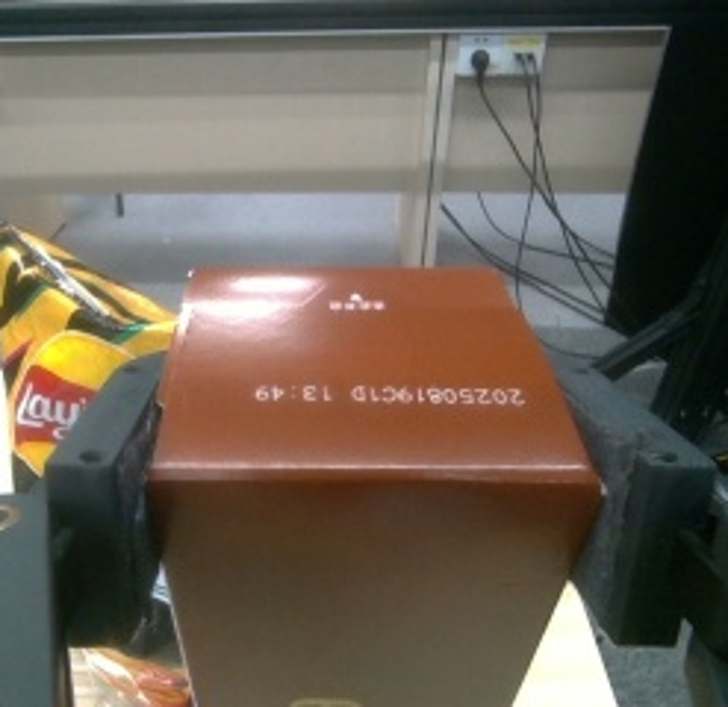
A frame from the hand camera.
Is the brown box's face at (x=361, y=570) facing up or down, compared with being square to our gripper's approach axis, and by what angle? 16 degrees down.
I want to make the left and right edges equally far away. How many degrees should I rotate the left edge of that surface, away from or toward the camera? Turn it 7 degrees away from the camera.
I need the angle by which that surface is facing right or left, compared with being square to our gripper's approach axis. 0 degrees.
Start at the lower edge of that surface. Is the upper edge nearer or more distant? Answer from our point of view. Nearer.
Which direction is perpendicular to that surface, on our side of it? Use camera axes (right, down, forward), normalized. x=0.10, y=0.56, z=-0.82
